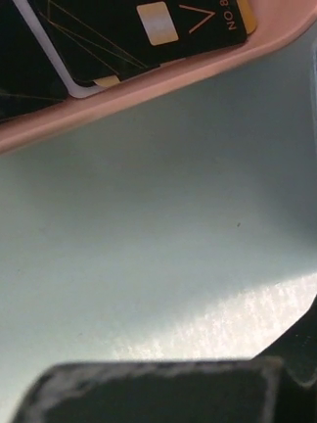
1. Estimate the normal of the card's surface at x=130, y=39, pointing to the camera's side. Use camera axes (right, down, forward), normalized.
[0.12, 0.15, -0.98]
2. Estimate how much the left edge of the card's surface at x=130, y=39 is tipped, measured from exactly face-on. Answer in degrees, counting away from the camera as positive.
-5
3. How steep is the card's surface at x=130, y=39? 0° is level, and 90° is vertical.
1 degree
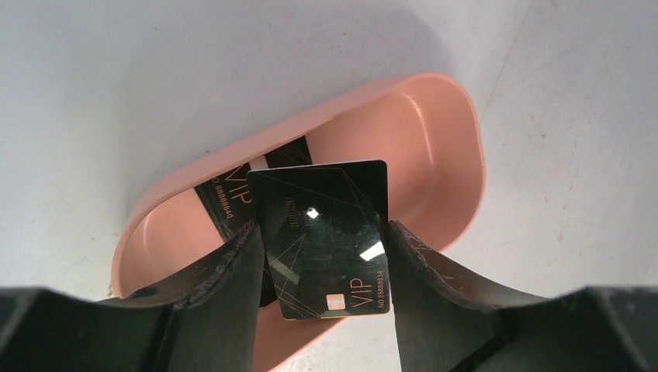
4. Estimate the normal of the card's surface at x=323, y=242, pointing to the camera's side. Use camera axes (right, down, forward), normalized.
[-0.02, 0.45, -0.89]
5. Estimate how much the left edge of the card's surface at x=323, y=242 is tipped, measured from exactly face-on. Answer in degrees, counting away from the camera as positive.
3
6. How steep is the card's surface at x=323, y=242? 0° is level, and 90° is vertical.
29 degrees
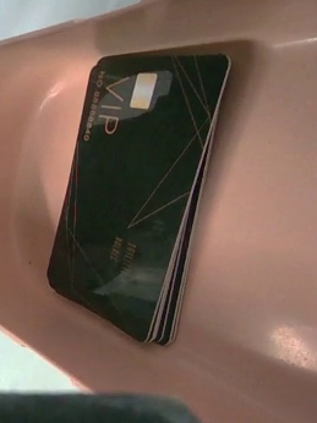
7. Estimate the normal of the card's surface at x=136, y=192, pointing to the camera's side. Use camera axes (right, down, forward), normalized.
[-0.72, -0.07, -0.69]
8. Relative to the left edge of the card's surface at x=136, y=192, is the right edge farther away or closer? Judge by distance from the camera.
closer
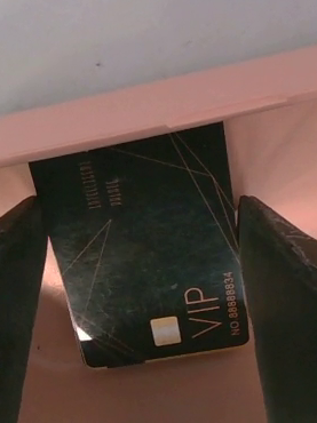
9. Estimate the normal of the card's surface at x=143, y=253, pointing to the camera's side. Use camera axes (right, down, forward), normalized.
[0.04, 0.45, -0.89]
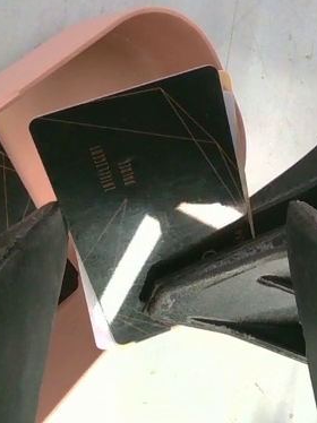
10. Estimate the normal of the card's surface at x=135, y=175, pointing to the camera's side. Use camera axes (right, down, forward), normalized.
[0.11, 0.48, -0.87]
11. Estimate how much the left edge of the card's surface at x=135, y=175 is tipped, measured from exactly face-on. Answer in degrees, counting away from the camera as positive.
-4
